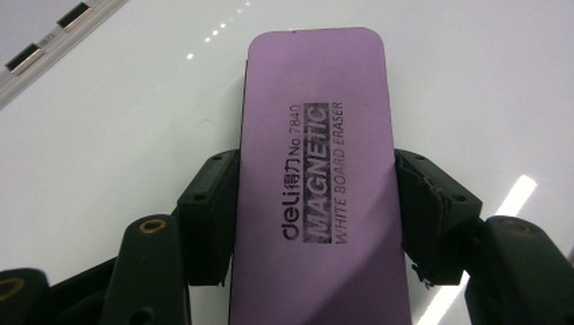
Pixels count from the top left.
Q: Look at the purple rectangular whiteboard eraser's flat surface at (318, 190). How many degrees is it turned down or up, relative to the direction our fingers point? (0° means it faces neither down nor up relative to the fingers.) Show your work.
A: Normal (right, down, forward): [-0.07, -0.30, -0.95]
Fingers: [0.00, -0.30, 0.95]
Result: Up by 35°.
